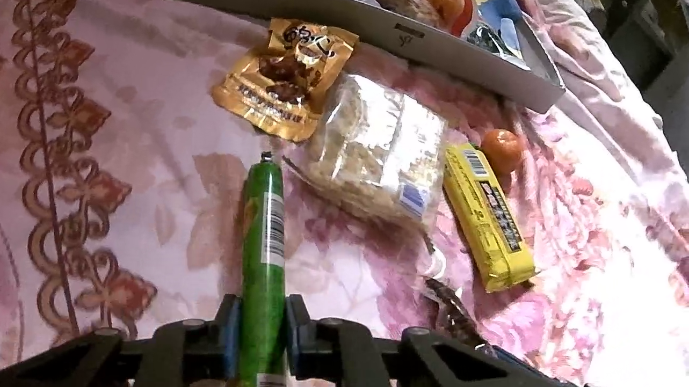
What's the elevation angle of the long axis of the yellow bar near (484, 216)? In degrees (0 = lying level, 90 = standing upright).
4 deg

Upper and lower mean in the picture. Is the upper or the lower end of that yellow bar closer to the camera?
the lower end

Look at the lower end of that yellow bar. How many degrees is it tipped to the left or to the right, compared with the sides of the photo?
to the right by 22 deg

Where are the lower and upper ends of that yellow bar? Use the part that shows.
(511, 289) and (451, 144)

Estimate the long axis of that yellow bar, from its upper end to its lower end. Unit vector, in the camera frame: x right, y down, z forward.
[0.27, 0.85, -0.45]

